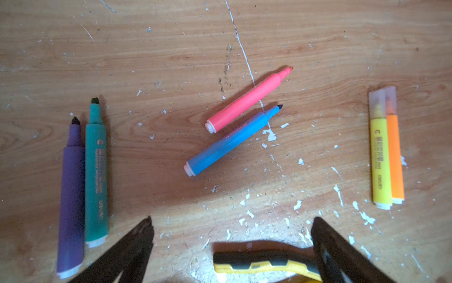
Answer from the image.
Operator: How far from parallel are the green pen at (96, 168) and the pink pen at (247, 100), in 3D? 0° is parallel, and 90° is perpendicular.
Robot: 61°
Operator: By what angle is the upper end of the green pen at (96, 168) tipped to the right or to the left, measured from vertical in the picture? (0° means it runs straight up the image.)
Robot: 1° left
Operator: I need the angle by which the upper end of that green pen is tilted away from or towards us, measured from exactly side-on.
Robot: 4° away
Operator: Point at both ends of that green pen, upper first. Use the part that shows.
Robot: (95, 97) and (96, 246)
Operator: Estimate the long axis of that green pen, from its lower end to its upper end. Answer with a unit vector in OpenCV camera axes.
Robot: [-0.14, -0.98, 0.13]
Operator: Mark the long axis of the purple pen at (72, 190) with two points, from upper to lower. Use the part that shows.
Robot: (74, 116) and (69, 276)
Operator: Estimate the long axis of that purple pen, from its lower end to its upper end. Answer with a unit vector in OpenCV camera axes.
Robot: [-0.12, -0.99, 0.12]
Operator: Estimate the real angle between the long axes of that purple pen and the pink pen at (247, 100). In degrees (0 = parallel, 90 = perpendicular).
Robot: 60°
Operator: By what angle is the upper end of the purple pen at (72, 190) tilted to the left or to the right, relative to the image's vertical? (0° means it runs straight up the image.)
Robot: 2° right
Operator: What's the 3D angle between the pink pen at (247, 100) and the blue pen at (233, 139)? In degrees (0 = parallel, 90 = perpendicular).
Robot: 3°
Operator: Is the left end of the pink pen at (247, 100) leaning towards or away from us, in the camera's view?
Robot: Towards
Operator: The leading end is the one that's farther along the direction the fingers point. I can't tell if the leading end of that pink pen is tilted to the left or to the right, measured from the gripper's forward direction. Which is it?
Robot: Right
